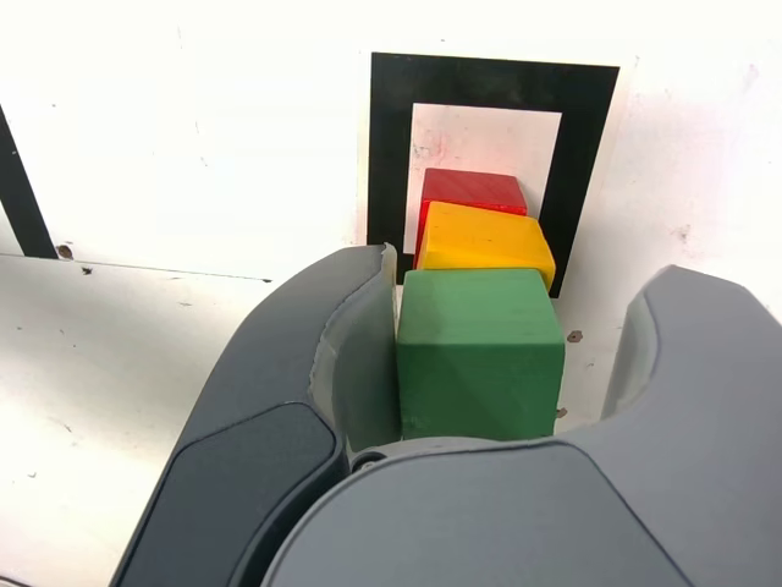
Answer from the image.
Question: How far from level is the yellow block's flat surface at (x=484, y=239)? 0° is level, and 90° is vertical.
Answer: 90 degrees

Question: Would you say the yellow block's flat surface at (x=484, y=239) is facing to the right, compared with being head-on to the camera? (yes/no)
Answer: yes

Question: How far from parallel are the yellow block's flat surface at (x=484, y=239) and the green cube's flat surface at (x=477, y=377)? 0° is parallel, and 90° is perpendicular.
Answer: 78 degrees

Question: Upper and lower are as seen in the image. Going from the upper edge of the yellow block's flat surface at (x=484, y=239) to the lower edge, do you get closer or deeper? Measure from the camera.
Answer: closer

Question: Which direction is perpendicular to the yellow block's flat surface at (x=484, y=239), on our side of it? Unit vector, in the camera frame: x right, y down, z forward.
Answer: (0.10, -0.84, -0.53)

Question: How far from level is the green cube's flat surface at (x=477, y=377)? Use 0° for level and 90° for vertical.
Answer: 11 degrees

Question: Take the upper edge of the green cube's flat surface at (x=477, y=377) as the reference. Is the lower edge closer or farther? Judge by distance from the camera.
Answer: farther

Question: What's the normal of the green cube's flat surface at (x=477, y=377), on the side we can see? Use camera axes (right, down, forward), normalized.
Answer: (-0.07, 0.34, -0.94)

